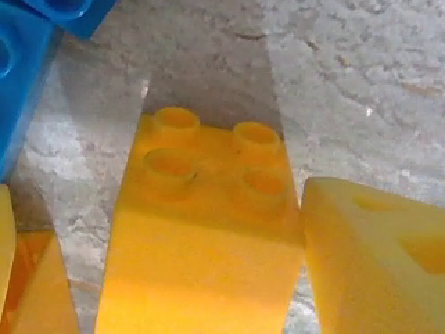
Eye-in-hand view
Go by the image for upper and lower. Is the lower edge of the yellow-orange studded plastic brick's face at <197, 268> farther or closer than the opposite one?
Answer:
Farther.
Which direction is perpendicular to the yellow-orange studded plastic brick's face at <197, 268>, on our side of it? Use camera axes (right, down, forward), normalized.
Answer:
x=0.04, y=0.48, z=-0.88
